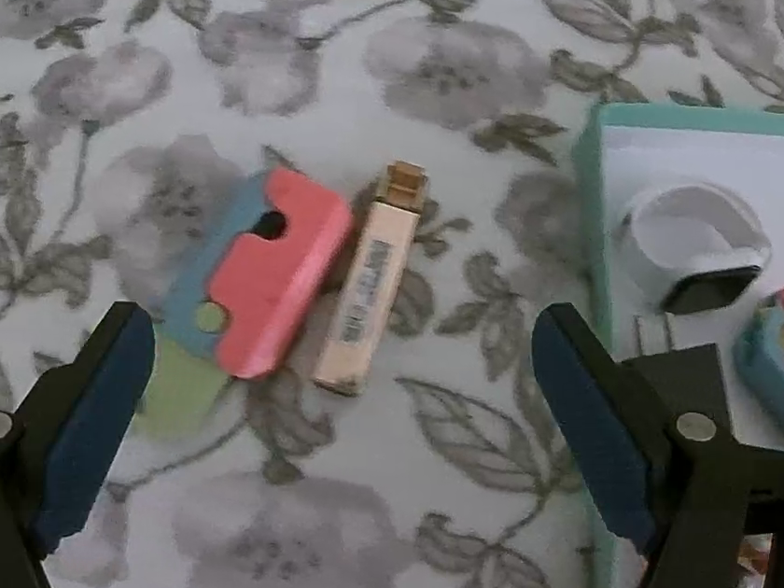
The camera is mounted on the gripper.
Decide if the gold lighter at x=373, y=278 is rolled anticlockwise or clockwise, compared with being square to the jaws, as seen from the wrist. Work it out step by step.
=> Ends: upper x=410, y=164; lower x=333, y=391
Axis, lower to upper (right, down, forward): x=0.30, y=-0.93, z=0.23
Fingers: x=-0.10, y=-0.48, z=0.87
Result: Clockwise.
